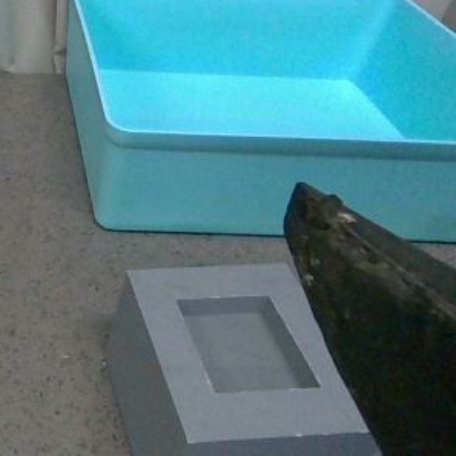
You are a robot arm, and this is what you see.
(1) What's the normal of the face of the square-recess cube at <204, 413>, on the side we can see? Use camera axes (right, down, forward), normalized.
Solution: (0.28, -0.71, -0.64)
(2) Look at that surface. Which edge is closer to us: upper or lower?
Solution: the lower edge
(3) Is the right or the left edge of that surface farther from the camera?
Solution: the right edge
